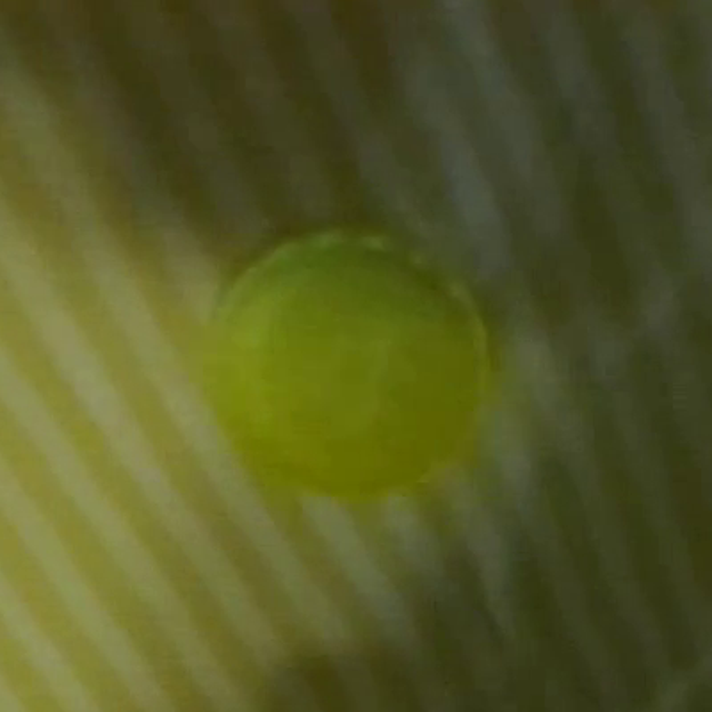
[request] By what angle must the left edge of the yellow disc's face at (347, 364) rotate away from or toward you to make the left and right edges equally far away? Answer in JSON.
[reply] {"turn": "toward", "degrees": 4}
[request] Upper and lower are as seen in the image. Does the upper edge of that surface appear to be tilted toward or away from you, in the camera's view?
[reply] toward
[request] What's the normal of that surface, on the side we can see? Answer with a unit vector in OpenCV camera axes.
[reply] x=-0.06, y=0.18, z=-0.98
